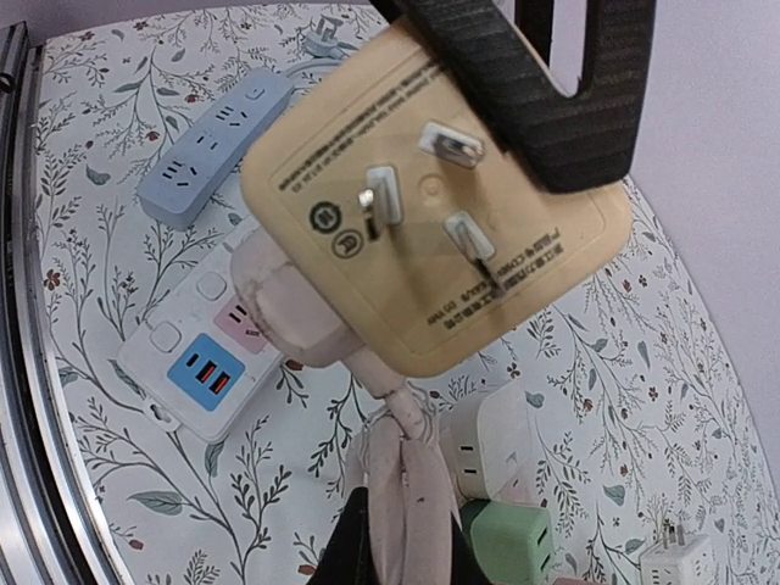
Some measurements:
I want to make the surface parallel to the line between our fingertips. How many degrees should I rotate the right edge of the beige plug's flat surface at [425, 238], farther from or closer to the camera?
Turn it farther from the camera by 3°.
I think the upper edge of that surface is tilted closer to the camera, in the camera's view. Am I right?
Yes.
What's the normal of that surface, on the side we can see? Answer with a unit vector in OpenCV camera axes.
[-0.06, 0.37, -0.93]
